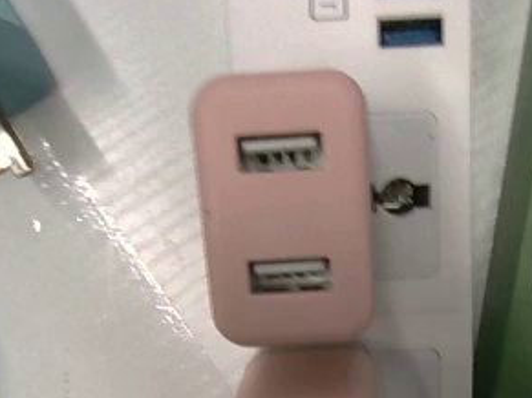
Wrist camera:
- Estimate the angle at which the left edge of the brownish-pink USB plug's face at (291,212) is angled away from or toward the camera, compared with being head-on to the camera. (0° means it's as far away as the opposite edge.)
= away by 4 degrees
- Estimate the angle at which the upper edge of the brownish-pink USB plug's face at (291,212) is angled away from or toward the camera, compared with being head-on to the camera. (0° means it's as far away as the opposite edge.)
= toward by 4 degrees
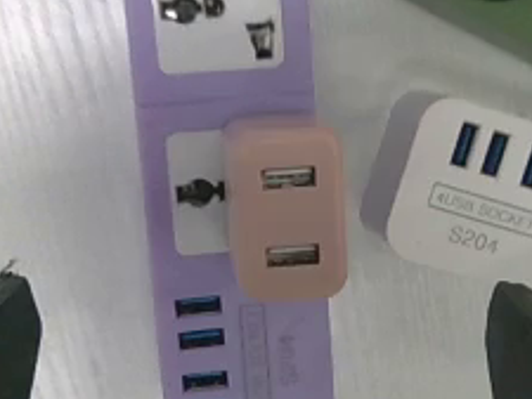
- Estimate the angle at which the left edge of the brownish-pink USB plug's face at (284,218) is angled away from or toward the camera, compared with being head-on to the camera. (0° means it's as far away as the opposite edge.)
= toward by 4 degrees
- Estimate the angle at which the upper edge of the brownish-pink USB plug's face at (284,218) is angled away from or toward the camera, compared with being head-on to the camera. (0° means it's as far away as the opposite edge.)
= toward by 13 degrees
